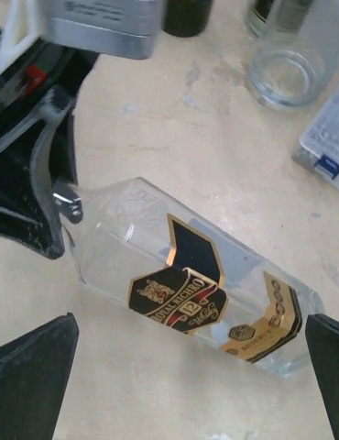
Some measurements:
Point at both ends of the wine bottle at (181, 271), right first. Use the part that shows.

(317, 346) and (47, 197)

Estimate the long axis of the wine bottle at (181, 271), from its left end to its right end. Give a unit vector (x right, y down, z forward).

[0.83, 0.50, 0.24]

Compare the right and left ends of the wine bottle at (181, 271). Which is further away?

the right end

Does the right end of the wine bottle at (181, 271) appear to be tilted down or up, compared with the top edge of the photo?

down

